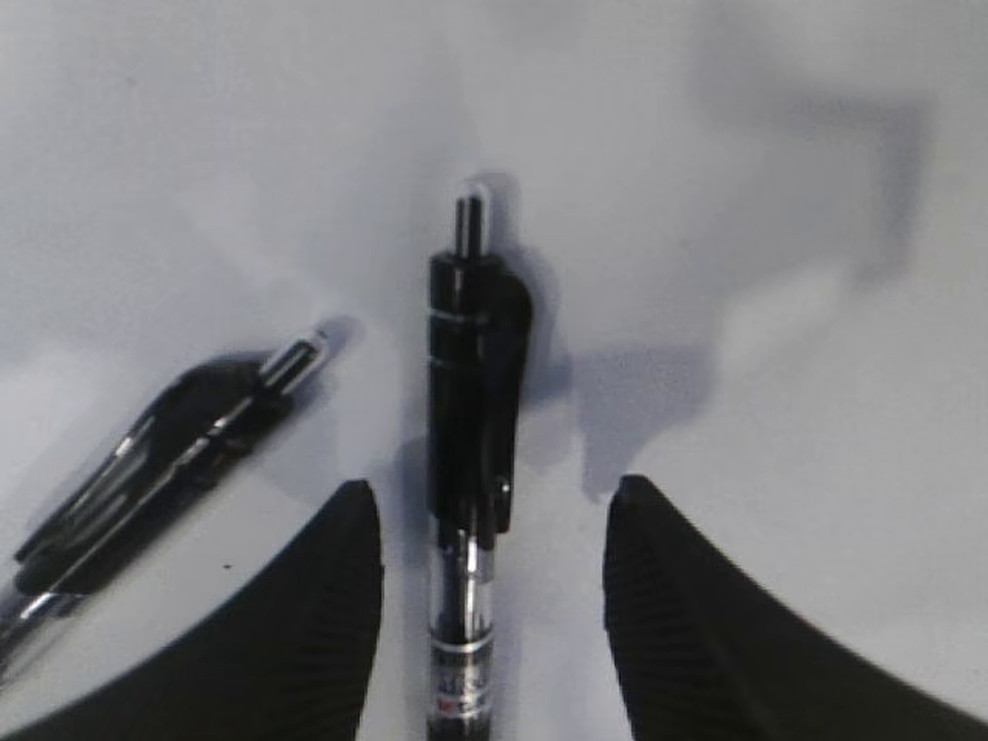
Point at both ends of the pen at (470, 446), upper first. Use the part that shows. (482, 184) and (457, 740)
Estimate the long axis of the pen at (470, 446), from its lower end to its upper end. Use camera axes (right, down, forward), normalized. [0.05, -0.95, -0.31]
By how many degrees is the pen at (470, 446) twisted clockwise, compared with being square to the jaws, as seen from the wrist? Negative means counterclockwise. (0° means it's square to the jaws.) 3
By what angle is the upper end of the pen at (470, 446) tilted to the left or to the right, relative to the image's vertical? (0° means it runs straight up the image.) to the right by 3 deg
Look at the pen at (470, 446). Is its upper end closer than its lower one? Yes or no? yes
